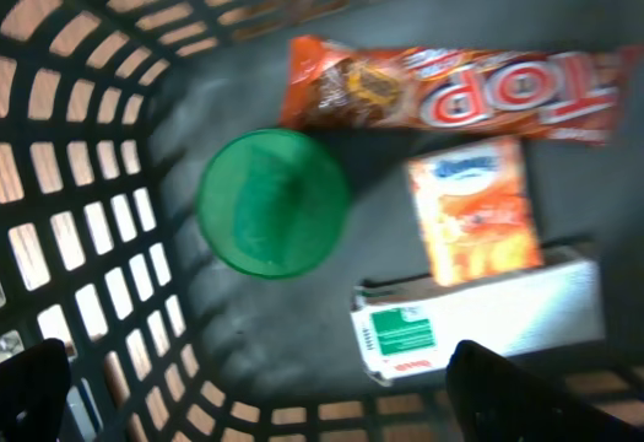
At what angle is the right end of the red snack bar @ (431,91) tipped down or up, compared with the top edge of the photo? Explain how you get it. Ends: right (625,98); left (283,85)
Result: down by 2 degrees
